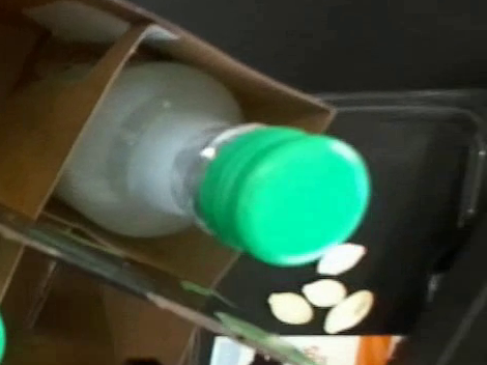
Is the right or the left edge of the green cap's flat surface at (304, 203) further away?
right
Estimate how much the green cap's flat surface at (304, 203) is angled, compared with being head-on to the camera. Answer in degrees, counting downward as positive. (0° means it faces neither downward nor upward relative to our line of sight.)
20
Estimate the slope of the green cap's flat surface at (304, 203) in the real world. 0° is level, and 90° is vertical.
13 deg
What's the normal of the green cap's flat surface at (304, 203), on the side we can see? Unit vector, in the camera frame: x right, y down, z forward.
x=0.27, y=0.29, z=-0.92
